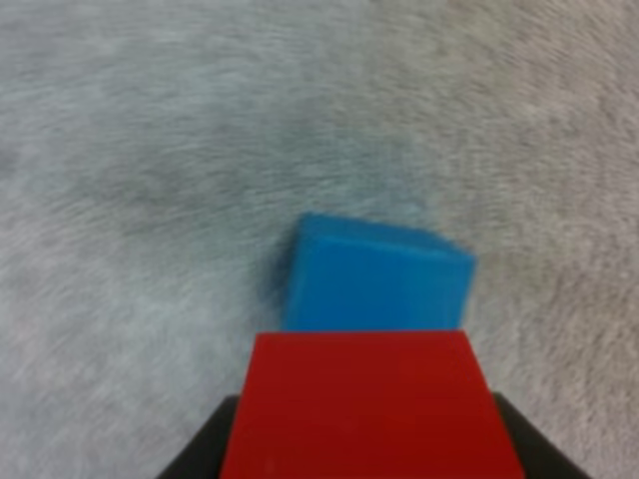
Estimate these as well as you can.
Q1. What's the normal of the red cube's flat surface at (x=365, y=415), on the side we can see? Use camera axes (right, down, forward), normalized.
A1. (-0.02, -0.92, -0.40)

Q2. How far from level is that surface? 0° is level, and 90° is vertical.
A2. 81 deg

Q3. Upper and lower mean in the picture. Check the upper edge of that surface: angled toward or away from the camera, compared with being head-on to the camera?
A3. Away

